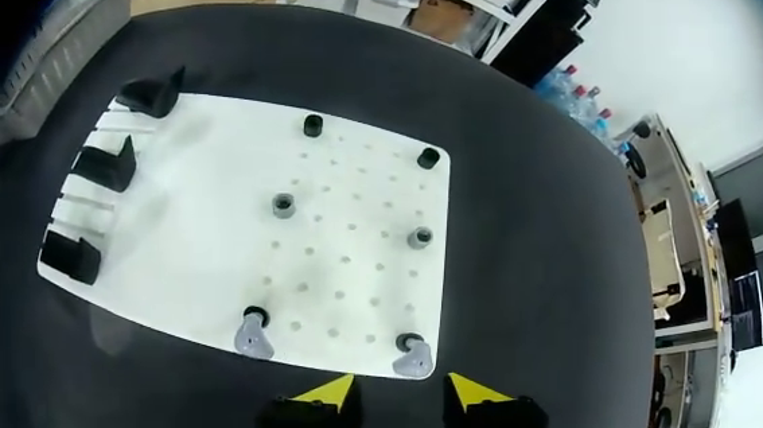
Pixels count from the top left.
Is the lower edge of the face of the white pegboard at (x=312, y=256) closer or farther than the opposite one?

closer

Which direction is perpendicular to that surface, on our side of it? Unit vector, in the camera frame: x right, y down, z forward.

[0.29, -0.41, -0.86]

